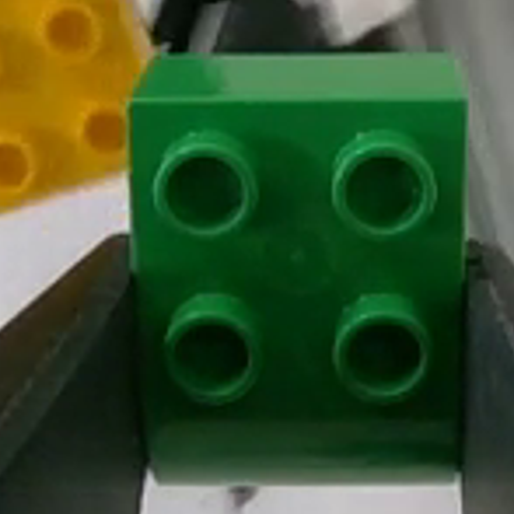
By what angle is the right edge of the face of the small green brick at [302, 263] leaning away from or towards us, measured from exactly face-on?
Towards us by 4 degrees.
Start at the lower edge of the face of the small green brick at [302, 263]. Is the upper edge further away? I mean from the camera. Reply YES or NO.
NO
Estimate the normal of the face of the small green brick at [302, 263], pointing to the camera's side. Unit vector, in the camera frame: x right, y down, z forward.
[-0.09, 0.35, -0.93]
